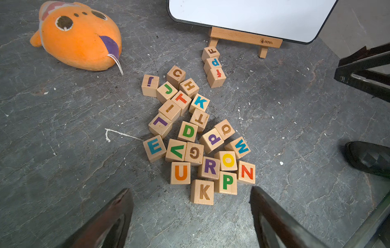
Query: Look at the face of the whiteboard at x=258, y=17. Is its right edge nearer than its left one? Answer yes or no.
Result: No
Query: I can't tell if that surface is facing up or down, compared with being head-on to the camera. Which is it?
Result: Down
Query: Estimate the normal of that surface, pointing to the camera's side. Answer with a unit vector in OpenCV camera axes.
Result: [0.23, 0.65, -0.73]
